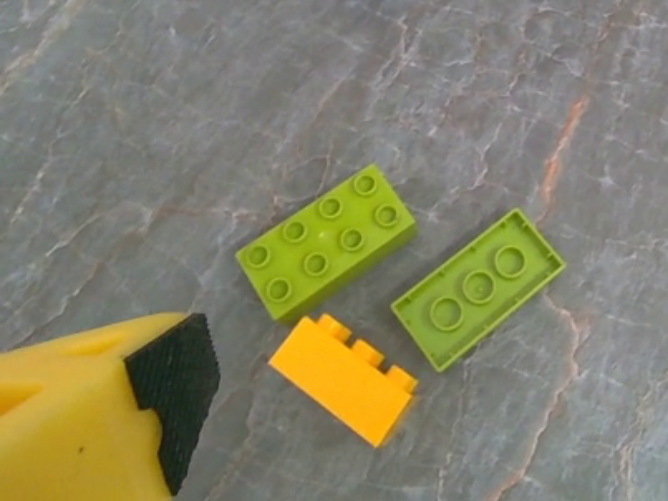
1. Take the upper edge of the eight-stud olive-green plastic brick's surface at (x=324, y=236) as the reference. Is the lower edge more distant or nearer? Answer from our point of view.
Nearer.
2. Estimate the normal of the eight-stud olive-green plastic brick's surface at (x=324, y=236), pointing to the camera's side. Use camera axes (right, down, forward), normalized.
(-0.20, -0.22, -0.96)
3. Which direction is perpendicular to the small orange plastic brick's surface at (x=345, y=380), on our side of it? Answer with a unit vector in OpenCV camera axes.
(-0.23, -0.19, -0.95)
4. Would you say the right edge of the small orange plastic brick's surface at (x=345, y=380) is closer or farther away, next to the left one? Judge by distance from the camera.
Closer.
